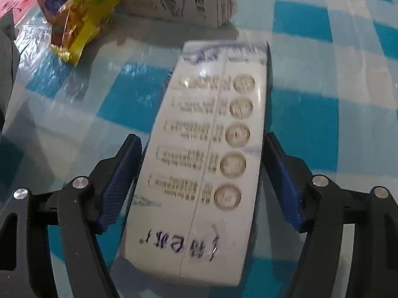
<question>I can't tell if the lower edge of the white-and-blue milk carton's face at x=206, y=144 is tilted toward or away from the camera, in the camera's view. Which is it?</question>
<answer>Toward the camera</answer>
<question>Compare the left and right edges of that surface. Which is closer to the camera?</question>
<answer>The right edge</answer>
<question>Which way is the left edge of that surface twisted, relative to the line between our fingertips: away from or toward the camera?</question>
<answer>Away from the camera</answer>
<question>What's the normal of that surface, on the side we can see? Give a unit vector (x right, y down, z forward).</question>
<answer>[-0.19, -0.36, -0.91]</answer>
